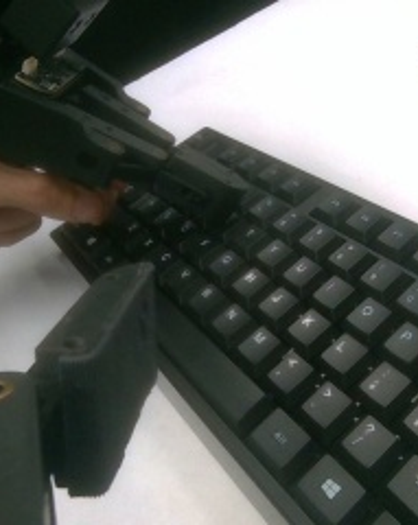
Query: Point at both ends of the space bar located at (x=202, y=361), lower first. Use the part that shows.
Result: (x=256, y=422) and (x=149, y=302)
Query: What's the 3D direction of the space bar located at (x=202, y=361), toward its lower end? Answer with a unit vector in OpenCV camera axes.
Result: [0.53, 0.45, -0.72]
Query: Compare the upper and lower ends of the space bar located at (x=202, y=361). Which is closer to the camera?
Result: The lower end
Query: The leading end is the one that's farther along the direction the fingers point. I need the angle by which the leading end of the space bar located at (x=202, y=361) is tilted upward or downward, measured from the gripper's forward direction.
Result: 15 degrees upward
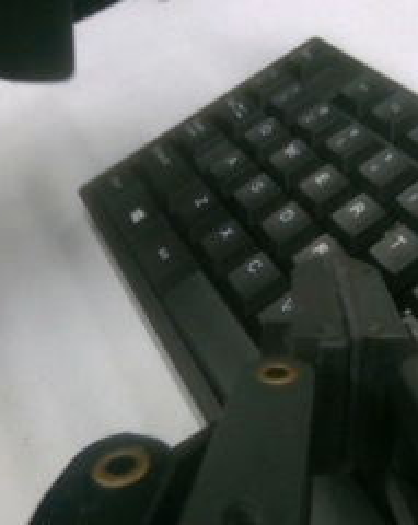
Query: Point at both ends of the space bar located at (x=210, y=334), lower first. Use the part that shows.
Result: (x=240, y=389) and (x=181, y=280)
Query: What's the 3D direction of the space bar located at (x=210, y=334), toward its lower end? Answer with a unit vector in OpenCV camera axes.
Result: [0.40, 0.66, -0.64]
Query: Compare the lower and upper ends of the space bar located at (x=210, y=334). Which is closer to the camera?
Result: The lower end
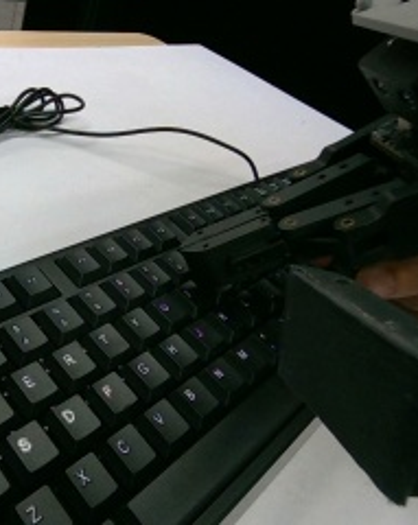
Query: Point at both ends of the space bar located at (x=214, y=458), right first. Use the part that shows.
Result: (x=290, y=393) and (x=137, y=523)
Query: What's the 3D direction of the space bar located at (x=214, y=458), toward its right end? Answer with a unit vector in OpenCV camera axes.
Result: [0.59, -0.27, 0.76]
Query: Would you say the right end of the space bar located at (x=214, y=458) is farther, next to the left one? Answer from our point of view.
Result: Yep
